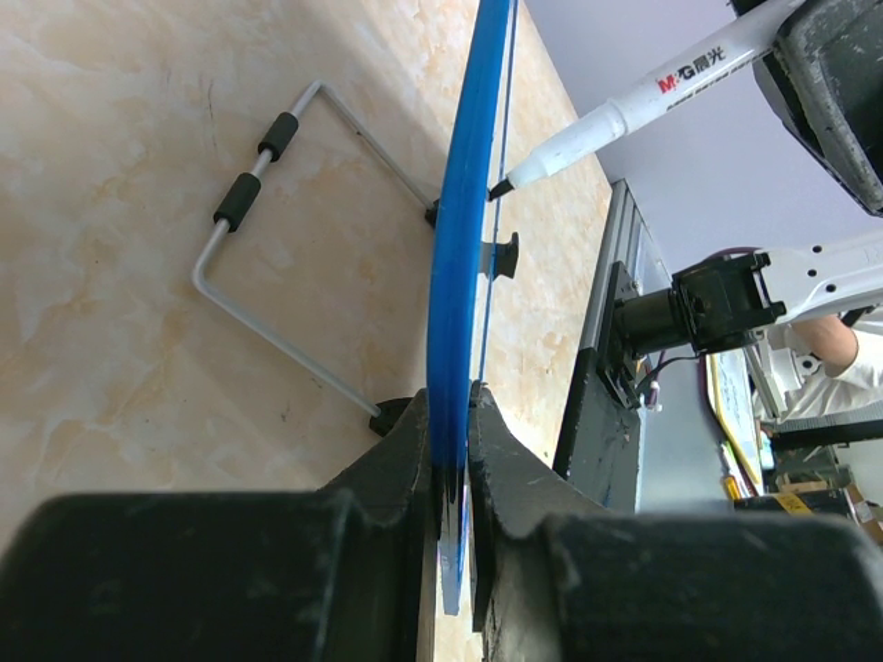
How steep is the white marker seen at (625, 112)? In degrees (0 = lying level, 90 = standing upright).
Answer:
65 degrees
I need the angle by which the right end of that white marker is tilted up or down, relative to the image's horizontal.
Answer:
31 degrees up
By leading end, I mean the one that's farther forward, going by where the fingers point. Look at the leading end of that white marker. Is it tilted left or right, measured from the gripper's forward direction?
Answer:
Right
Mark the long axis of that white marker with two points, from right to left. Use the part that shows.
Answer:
(805, 3) and (488, 195)
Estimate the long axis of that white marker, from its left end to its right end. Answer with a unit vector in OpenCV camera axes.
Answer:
[0.85, -0.48, -0.19]
